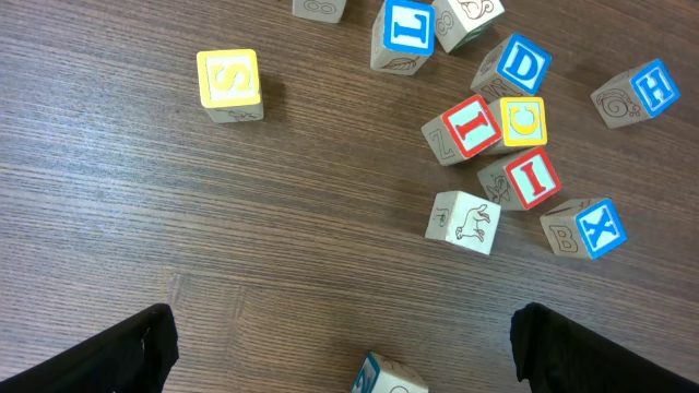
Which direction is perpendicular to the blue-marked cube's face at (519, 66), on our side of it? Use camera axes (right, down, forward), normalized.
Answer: x=0.17, y=-0.04, z=-0.98
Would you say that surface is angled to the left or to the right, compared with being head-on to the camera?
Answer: right
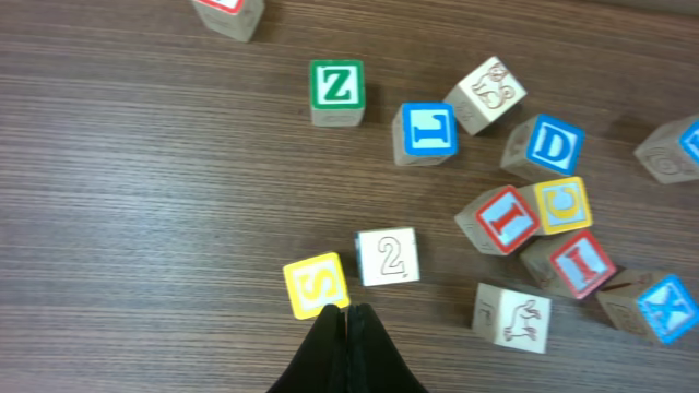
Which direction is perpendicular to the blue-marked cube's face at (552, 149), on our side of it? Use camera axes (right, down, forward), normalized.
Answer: x=0.06, y=-0.12, z=-0.99
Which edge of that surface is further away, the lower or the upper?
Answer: upper
